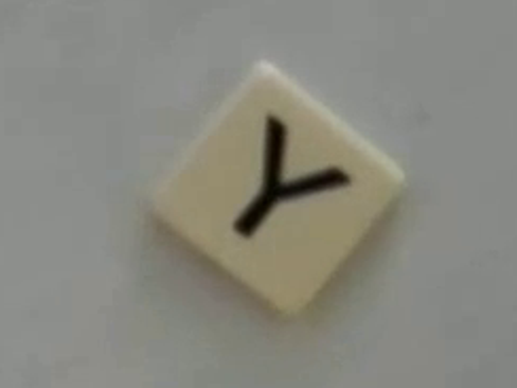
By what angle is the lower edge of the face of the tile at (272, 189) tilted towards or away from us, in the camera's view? Away from us by 5°
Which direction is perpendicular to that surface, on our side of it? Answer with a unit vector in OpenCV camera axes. x=-0.05, y=0.09, z=-0.99
